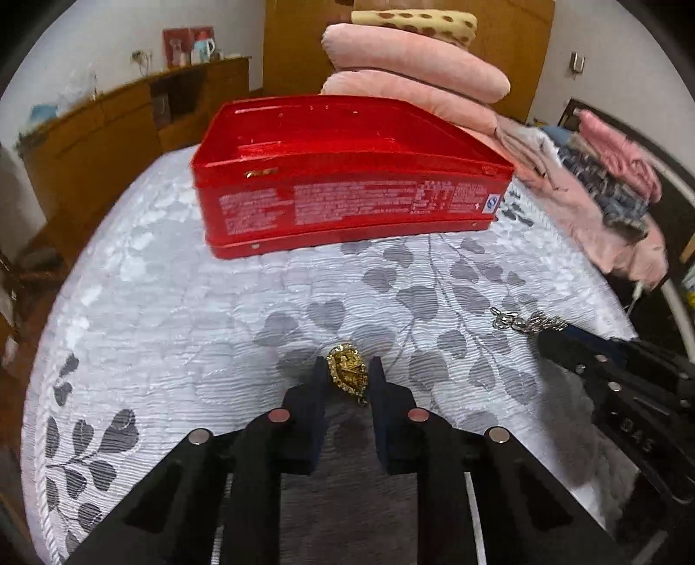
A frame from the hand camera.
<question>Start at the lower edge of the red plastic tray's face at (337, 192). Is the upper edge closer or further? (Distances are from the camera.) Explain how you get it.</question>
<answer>Normal (right, down, forward): [0.30, 0.73, -0.62]
Result: Closer</answer>
